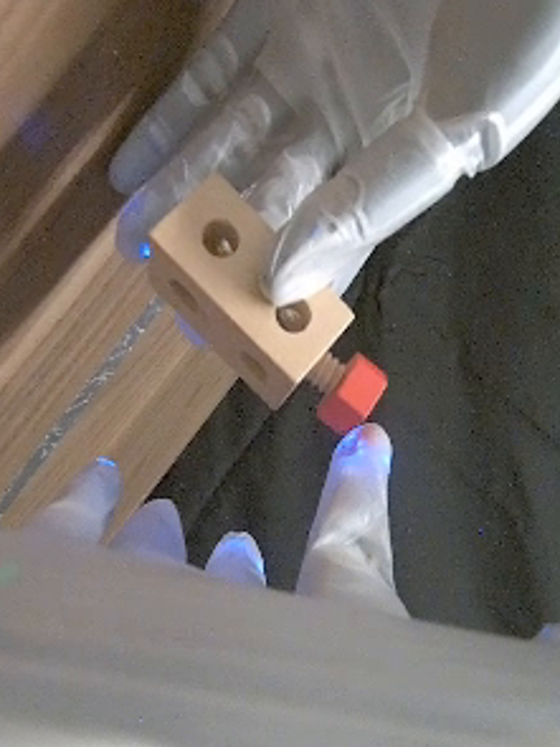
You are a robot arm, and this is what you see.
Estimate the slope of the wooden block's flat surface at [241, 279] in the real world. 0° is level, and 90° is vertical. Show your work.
Normal (right, down, forward): (0.17, -0.31, -0.94)
Up: (0.78, 0.59, -0.20)
Result: 82 degrees.
